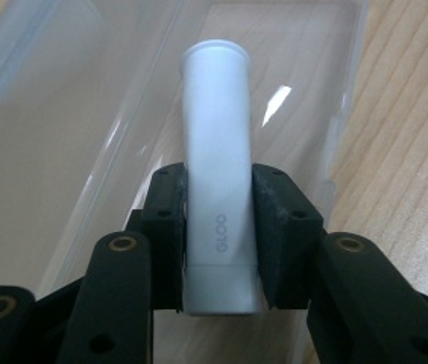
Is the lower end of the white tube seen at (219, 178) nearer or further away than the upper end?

nearer

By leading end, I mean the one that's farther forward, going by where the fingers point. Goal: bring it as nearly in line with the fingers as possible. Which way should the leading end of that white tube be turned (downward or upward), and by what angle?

turn it down by 55°

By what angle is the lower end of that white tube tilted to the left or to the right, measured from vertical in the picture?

right by 1°

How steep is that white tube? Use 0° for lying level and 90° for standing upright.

6°

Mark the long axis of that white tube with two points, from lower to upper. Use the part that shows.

(222, 315) and (216, 39)

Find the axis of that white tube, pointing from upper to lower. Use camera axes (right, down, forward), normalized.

(0.02, 0.96, -0.30)

